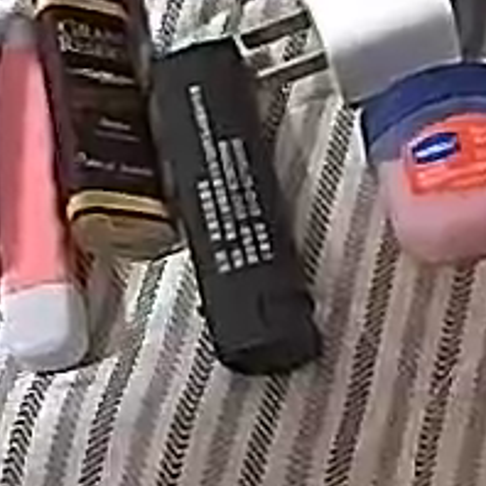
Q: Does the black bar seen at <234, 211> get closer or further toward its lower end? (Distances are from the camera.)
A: Closer
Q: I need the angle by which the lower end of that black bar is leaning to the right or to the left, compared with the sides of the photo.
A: Right by 14°
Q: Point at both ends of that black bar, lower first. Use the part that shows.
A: <277, 376> and <195, 44>
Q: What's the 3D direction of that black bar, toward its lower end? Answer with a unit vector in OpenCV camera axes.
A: (0.19, 0.81, -0.55)
